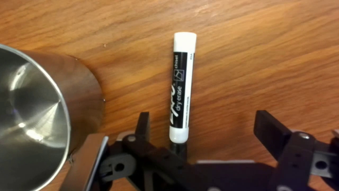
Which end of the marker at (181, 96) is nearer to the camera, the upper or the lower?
Upper
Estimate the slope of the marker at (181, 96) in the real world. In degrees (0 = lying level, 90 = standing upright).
1 degree
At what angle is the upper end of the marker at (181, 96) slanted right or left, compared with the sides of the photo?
4 degrees right
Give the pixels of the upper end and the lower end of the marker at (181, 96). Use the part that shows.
(185, 32) and (177, 159)
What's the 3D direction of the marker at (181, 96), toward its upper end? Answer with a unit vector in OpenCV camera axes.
x=0.05, y=-0.98, z=-0.18
